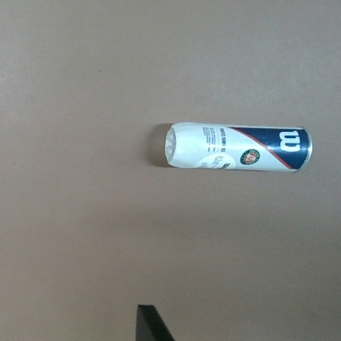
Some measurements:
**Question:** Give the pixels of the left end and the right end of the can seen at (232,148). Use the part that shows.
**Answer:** (165,144) and (311,153)

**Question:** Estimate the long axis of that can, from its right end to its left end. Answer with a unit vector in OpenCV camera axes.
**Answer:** x=-0.96, y=-0.07, z=-0.28

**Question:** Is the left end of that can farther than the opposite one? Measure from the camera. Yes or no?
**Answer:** No

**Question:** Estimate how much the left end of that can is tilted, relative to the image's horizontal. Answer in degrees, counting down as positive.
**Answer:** -3

